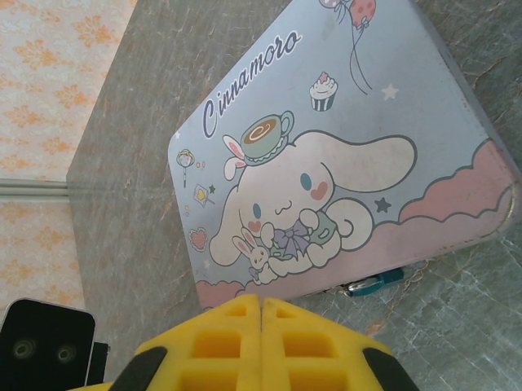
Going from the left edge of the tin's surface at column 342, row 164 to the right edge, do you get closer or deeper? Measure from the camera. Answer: closer
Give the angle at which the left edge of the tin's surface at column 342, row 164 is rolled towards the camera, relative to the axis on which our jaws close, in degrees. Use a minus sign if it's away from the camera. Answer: -45
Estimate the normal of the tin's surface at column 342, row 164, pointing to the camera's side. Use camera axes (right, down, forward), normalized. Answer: [-0.71, 0.00, -0.70]
